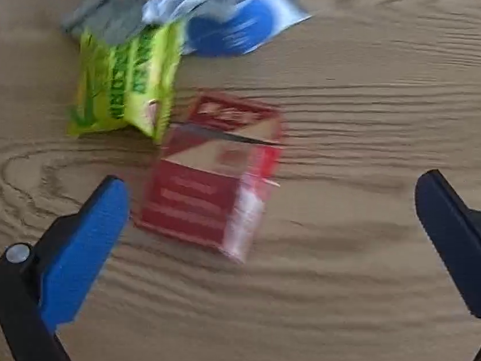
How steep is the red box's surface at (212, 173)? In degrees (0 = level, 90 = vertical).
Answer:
1 degree
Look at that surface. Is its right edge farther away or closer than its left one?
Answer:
Closer
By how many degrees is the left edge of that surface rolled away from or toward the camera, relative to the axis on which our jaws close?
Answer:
3 degrees away from the camera
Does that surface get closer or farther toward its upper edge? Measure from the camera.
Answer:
Farther
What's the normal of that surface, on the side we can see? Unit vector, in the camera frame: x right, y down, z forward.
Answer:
x=-0.12, y=-0.37, z=-0.92
